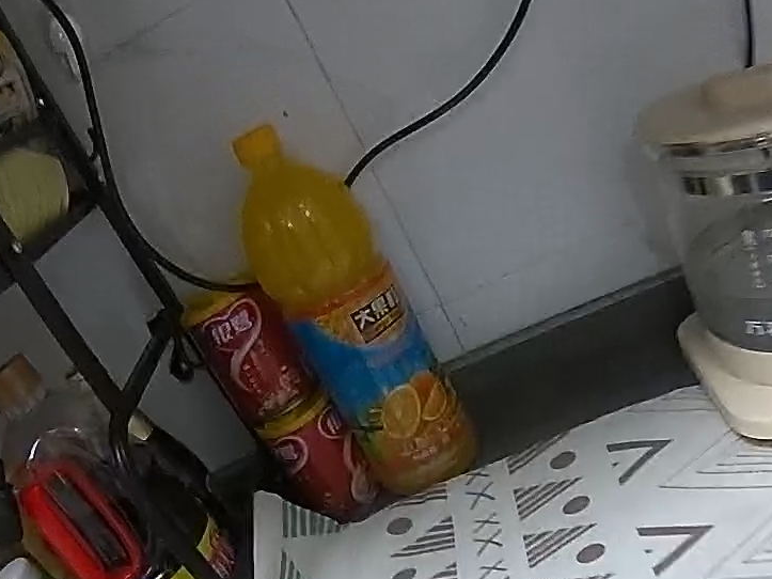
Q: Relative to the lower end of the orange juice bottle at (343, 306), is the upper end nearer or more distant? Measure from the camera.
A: nearer
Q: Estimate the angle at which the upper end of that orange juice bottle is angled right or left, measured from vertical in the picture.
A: 29 degrees left
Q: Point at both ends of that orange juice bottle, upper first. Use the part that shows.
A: (247, 132) and (442, 482)
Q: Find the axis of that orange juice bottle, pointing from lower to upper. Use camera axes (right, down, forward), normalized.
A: [-0.45, -0.86, -0.24]
